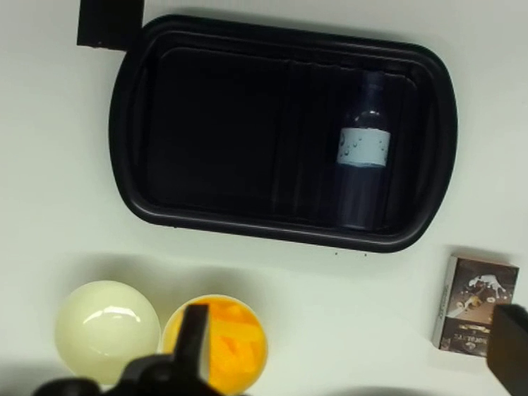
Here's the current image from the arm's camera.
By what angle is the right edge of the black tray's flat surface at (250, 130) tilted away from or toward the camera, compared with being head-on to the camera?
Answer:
3° toward the camera.
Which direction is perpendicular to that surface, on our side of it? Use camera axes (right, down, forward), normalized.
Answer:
x=-0.02, y=0.02, z=-1.00
